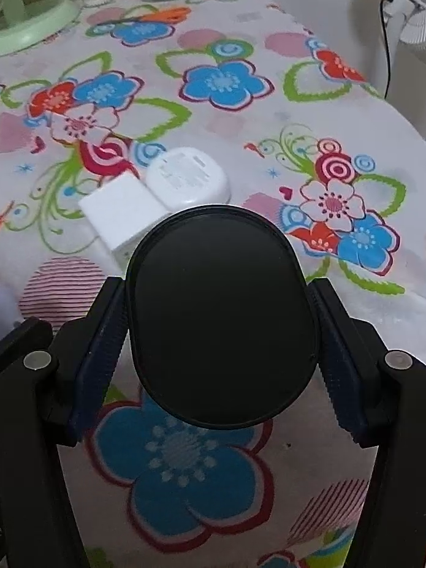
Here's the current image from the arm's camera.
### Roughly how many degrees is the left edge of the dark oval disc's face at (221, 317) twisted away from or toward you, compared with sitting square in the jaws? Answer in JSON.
{"direction": "away", "degrees": 5}

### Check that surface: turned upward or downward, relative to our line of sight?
Up

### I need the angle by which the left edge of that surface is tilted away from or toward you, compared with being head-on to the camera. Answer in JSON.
{"direction": "away", "degrees": 4}

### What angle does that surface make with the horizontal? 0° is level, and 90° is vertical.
1 degree

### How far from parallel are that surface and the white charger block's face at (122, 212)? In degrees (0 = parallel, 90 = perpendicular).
1 degree

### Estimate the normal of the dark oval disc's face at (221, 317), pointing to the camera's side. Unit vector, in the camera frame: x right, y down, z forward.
(-0.09, -0.45, -0.89)

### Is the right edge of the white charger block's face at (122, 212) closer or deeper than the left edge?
Closer

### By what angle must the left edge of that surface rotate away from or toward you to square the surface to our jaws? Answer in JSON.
{"turn": "toward", "degrees": 4}

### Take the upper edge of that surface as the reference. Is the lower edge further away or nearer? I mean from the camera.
Nearer

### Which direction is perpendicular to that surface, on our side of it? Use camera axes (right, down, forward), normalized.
(-0.08, -0.47, -0.88)

